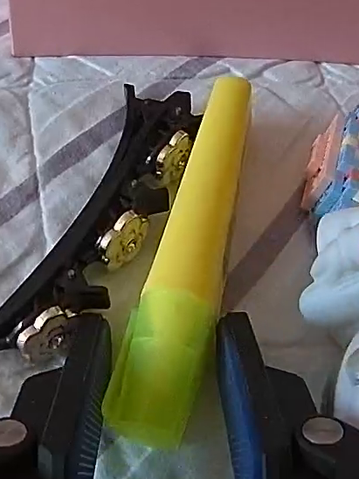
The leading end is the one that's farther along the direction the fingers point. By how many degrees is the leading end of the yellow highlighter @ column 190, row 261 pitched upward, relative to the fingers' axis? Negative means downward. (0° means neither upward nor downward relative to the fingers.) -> 35
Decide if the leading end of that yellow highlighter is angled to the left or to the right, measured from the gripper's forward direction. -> right
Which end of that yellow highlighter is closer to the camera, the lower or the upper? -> lower
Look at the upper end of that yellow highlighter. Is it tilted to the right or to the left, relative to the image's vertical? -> right
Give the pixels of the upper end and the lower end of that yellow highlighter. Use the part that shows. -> column 238, row 77 and column 138, row 442
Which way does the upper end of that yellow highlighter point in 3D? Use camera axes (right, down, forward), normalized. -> x=0.23, y=-0.80, z=0.56
